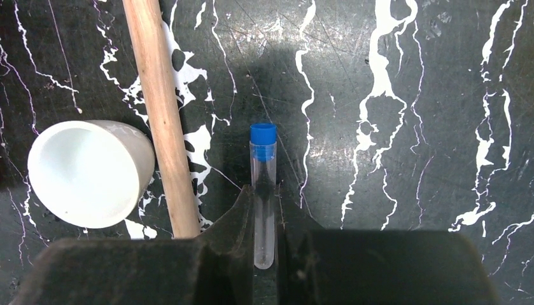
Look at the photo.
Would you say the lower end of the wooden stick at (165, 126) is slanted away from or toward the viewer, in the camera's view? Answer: Away.
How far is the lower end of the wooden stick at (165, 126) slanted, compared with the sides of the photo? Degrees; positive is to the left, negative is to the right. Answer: -11
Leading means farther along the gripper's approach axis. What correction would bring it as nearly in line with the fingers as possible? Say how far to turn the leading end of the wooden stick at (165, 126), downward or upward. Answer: Turn it 58 deg down.
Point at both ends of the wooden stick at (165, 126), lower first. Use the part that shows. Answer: (187, 238) and (142, 0)
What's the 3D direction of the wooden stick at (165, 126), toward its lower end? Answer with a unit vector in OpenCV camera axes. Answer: x=0.07, y=0.95, z=0.29
